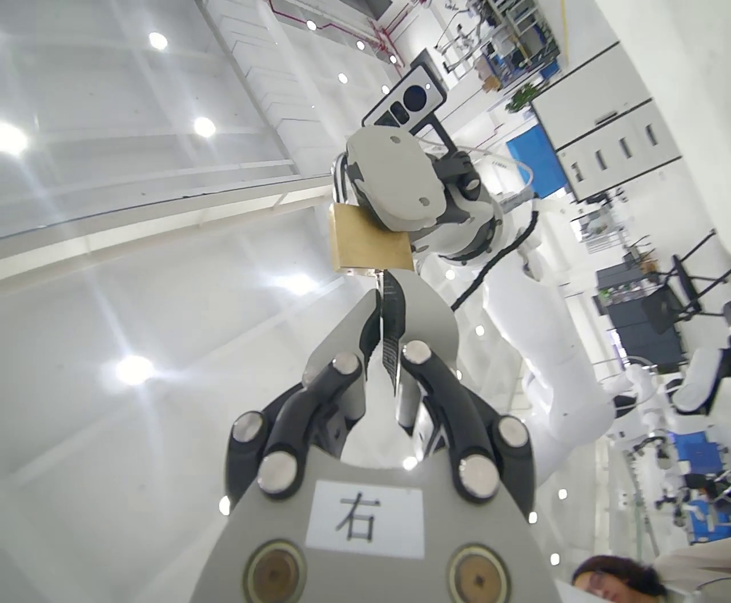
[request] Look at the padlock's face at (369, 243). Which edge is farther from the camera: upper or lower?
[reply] Upper.
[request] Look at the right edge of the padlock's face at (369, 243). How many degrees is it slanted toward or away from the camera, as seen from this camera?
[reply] 20° away.
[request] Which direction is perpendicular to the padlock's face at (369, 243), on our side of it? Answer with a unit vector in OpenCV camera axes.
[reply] x=0.30, y=-0.23, z=-0.92
